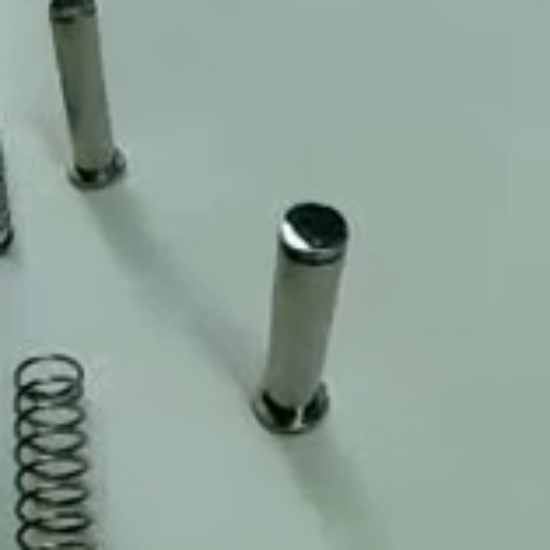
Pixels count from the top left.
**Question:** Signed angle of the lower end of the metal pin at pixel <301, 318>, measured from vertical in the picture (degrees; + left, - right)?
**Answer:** 8

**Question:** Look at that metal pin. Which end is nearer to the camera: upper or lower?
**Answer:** the upper end

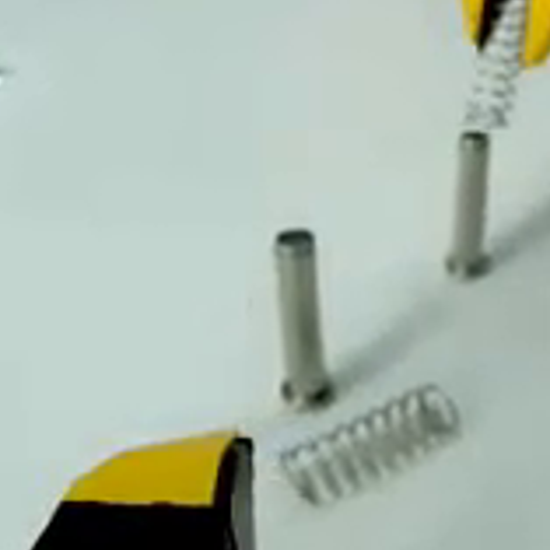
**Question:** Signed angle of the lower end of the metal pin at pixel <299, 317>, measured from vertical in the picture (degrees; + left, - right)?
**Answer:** -5

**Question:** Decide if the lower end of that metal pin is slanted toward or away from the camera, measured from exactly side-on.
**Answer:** away from the camera

